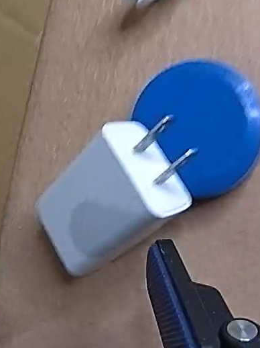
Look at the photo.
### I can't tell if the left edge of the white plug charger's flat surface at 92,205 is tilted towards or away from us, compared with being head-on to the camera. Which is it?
away from us

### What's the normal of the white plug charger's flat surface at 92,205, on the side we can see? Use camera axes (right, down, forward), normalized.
(-0.59, 0.13, -0.80)

